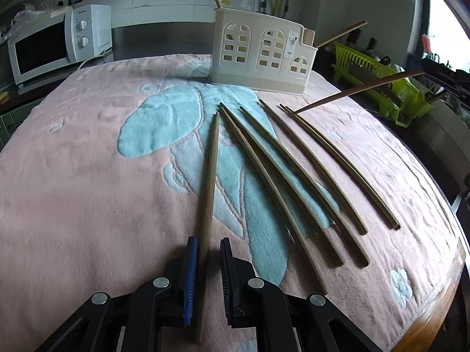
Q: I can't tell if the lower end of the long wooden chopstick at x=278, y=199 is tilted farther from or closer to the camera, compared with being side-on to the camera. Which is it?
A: Closer
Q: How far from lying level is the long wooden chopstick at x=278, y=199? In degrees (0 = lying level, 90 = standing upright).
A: 1°
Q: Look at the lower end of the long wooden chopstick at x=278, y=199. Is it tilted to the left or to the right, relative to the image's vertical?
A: Right
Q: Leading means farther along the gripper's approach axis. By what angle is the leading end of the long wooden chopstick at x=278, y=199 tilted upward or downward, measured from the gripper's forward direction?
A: 36° up
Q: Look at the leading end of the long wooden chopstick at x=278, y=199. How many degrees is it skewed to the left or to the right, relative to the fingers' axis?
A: 19° left
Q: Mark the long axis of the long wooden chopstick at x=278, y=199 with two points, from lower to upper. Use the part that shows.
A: x=325, y=294 and x=219, y=108
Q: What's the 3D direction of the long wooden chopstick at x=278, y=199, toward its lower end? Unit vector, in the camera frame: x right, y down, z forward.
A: x=0.35, y=0.71, z=-0.62
